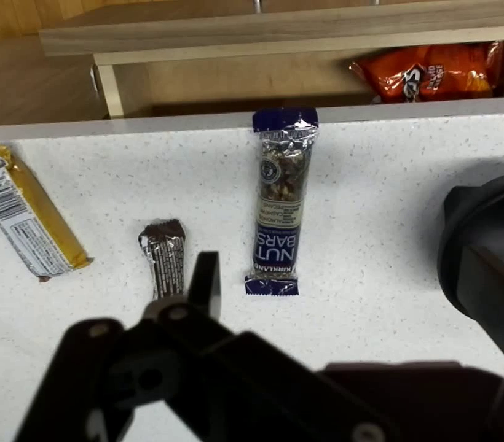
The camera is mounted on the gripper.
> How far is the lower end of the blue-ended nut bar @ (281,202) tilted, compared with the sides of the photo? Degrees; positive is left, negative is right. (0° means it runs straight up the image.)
7
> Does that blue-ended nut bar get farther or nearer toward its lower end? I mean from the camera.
farther
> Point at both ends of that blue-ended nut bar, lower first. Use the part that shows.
(269,296) and (292,107)
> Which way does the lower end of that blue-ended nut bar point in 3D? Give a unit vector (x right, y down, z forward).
[-0.08, 0.87, 0.49]
